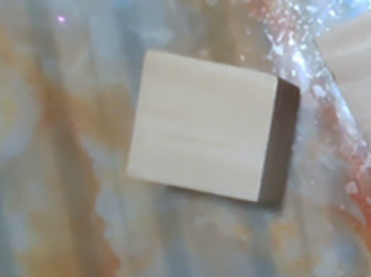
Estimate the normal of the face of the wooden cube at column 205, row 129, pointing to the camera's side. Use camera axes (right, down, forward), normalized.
[-0.27, 0.01, -0.96]
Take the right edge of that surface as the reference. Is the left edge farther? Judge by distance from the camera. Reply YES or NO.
YES
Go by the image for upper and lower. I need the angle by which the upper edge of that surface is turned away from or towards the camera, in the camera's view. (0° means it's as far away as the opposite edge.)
0°
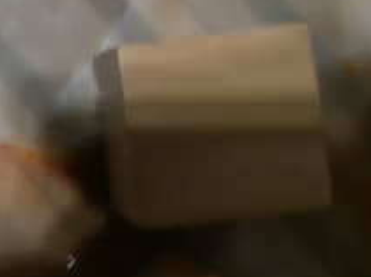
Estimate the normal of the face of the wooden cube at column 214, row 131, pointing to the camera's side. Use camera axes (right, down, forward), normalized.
[0.29, 0.00, -0.96]
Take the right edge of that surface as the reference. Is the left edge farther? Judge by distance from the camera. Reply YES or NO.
NO
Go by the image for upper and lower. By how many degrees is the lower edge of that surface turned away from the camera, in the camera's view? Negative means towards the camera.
0
